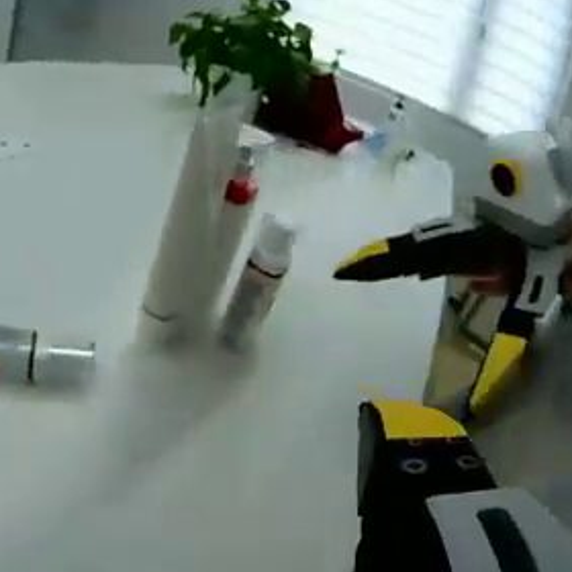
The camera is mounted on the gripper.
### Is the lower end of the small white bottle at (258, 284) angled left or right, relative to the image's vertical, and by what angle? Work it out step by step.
Ends: lower (230, 347); upper (284, 219)
Result: 23° left

